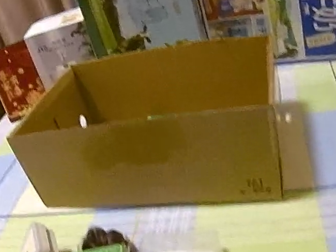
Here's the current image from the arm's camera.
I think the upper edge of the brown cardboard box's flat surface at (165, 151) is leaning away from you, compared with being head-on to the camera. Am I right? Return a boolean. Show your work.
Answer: Normal (right, down, forward): x=-0.20, y=0.56, z=-0.80
Result: false
